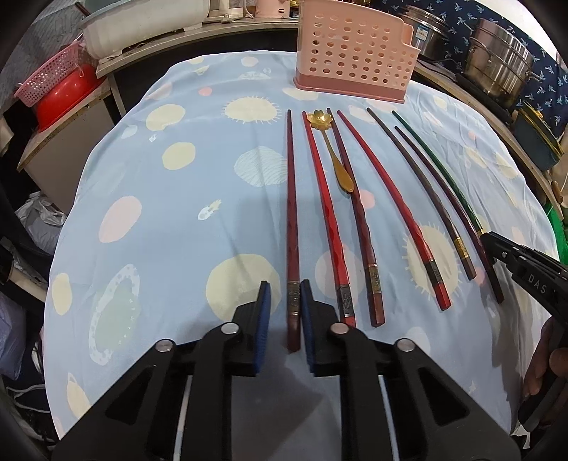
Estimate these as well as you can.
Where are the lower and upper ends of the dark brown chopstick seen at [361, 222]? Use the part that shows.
[378, 326] and [332, 120]

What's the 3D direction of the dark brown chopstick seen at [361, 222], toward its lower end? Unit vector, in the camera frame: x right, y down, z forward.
[0.01, 0.86, -0.50]

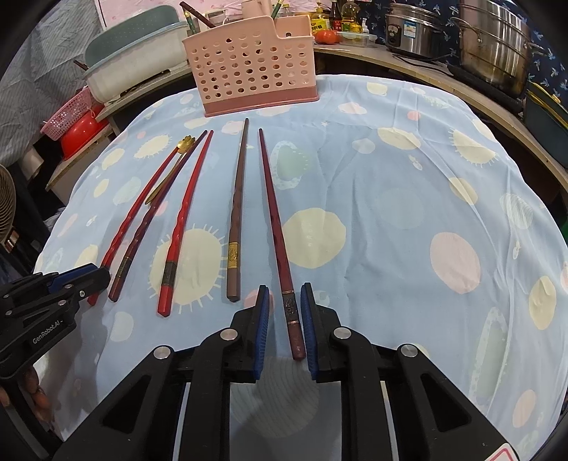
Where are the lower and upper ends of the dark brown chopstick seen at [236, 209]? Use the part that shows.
[233, 301] and [247, 118]

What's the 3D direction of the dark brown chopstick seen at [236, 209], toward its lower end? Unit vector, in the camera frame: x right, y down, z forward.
[0.08, 0.79, -0.61]

